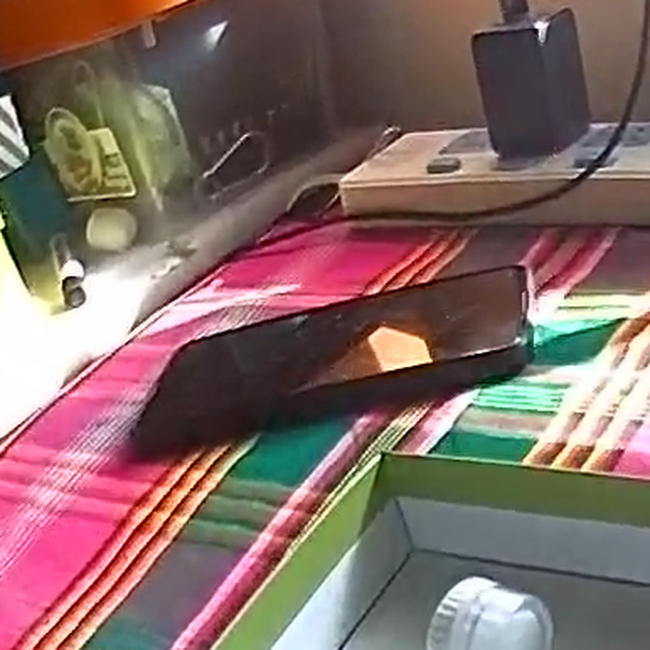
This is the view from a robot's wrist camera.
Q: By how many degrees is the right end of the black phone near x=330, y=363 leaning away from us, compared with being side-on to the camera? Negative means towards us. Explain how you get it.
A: Ends: right x=536, y=317; left x=127, y=417
Axis, left to right (right, down, forward): (0.94, -0.21, -0.26)
Result: -16
